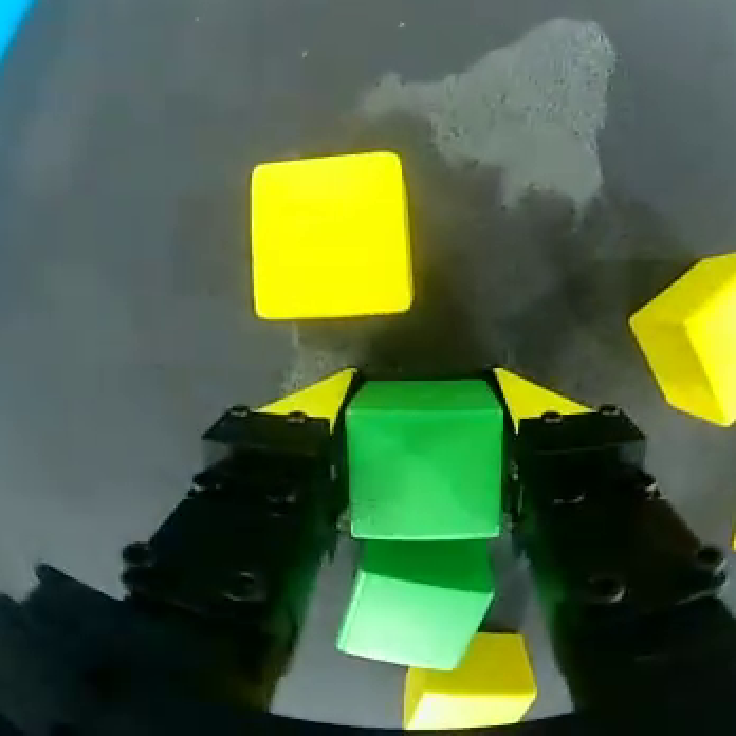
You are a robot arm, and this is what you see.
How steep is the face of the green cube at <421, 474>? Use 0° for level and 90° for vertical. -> 4°
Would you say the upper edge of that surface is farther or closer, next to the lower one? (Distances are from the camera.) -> closer
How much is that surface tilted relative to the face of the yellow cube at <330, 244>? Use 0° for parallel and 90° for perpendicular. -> 6°
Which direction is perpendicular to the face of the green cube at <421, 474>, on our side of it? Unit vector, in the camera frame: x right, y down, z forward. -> x=-0.15, y=0.11, z=-0.98
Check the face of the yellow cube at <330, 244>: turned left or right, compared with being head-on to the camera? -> left
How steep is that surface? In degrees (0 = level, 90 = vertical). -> 4°
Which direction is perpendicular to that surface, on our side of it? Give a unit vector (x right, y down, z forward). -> x=-0.10, y=0.21, z=-0.97
